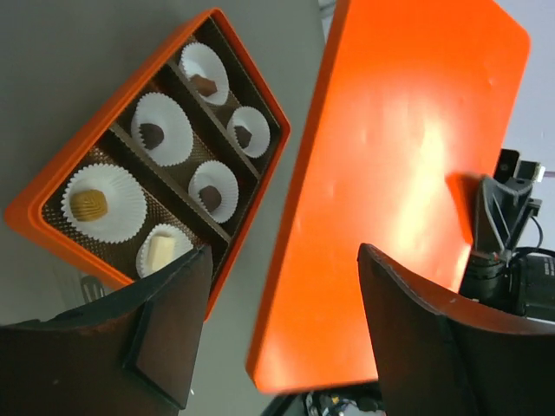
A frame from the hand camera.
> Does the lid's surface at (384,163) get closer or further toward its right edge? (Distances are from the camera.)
Further
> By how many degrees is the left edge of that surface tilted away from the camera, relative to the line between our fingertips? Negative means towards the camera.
-28
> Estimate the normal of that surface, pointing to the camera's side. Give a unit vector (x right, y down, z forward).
x=0.44, y=0.18, z=-0.88
